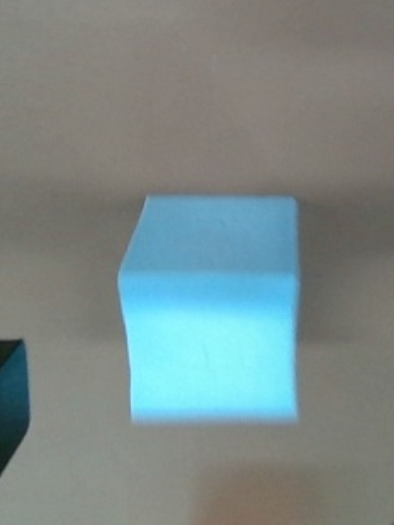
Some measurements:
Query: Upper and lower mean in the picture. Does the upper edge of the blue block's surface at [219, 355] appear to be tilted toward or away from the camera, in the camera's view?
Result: toward the camera
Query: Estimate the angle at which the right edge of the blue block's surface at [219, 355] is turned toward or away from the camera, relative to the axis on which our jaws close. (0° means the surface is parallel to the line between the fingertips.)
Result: 0°
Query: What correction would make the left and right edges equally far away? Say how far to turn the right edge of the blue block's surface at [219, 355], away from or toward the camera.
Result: turn it 4° away from the camera
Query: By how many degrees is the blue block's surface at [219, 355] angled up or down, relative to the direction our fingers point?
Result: 13° down
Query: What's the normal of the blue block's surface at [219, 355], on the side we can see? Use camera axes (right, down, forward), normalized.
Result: x=-0.09, y=0.52, z=-0.85
